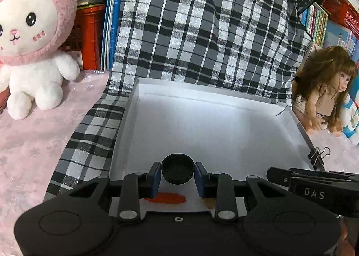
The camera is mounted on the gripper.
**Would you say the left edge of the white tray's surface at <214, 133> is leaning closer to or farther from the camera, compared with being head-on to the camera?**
Closer.

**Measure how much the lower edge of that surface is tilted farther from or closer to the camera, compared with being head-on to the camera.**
42° closer.

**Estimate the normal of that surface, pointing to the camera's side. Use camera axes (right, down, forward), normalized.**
[0.18, -0.65, -0.73]

